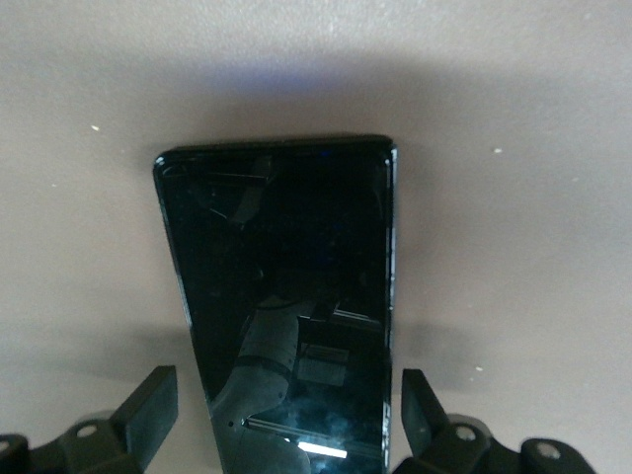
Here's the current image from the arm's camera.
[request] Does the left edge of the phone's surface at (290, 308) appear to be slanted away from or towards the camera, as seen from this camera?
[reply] Away from the camera
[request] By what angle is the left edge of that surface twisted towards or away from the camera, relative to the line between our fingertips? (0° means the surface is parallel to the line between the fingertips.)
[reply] Away from the camera by 4°
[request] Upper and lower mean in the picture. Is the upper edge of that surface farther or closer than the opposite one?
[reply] Closer
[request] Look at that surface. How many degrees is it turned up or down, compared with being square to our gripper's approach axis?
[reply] Down by 16°
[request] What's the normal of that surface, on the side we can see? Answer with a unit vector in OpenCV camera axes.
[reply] [-0.07, 0.38, -0.92]
